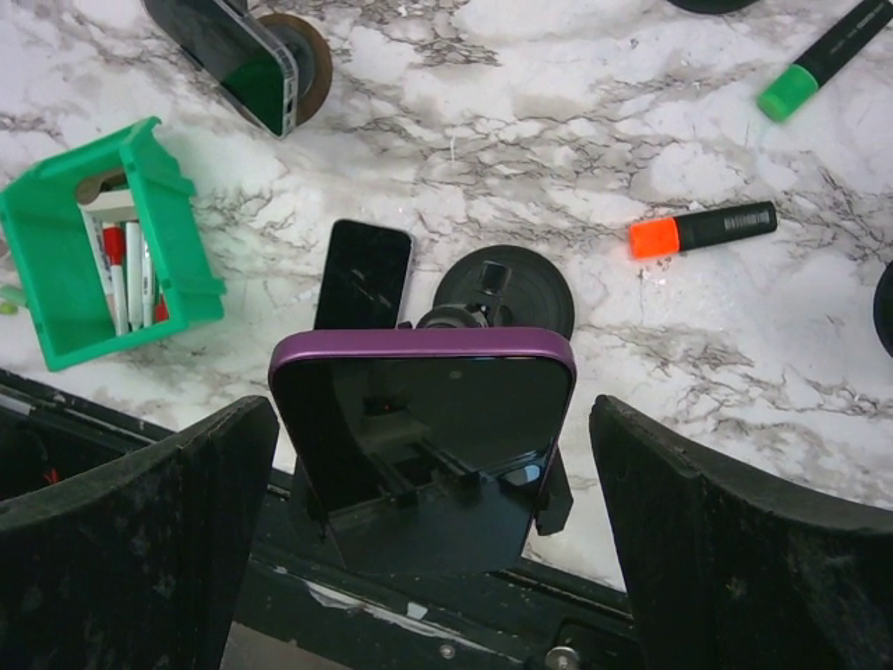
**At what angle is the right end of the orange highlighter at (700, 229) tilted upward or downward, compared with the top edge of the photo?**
12° up.

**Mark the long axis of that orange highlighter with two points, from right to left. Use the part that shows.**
(776, 213) and (631, 243)

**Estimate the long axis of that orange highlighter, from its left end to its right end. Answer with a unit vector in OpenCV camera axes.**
[0.98, -0.19, -0.11]

